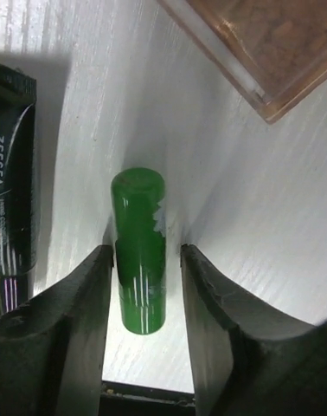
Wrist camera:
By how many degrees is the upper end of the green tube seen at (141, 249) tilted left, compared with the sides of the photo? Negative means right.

2

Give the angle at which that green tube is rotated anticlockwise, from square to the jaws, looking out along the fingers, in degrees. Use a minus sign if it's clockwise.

1

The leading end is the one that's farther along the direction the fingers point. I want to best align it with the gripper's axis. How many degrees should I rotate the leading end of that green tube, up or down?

turn it 71° down

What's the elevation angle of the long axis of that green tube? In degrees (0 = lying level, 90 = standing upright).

2°

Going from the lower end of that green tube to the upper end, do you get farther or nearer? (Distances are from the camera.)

nearer

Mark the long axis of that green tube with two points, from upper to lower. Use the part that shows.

(138, 168) and (143, 334)

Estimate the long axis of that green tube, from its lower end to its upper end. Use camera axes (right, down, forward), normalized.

(0.01, -0.85, -0.52)

